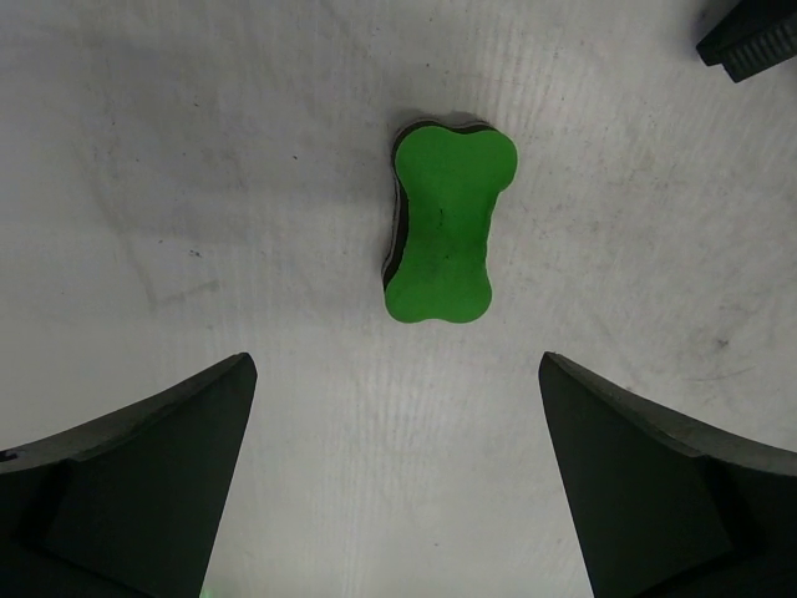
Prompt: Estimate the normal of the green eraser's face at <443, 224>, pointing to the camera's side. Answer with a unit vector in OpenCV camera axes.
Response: x=0.08, y=0.51, z=-0.86

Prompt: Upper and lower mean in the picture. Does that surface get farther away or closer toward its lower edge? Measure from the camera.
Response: Farther away.

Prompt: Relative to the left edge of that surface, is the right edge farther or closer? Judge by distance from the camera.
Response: Farther.

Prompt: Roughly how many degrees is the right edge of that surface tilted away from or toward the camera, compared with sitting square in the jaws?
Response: 5° away.

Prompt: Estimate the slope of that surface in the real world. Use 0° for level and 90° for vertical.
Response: 2°.

